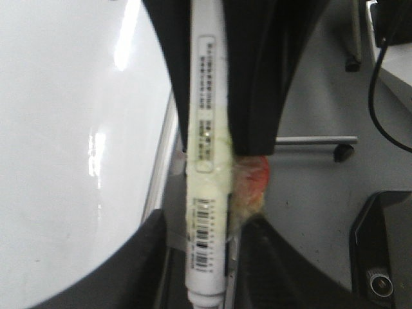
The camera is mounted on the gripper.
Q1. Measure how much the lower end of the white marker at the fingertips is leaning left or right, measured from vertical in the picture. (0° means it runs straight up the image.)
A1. 0 degrees

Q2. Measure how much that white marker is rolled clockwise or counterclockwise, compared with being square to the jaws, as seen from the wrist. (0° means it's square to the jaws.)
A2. 2 degrees counterclockwise

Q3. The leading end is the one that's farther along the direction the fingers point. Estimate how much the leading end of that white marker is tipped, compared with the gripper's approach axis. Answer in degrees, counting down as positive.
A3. -73

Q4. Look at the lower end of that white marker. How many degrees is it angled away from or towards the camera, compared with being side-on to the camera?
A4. 6 degrees away

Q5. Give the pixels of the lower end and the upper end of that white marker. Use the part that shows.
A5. (207,308) and (209,0)

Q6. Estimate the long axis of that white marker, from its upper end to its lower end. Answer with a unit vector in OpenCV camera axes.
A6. x=-0.01, y=1.00, z=0.09

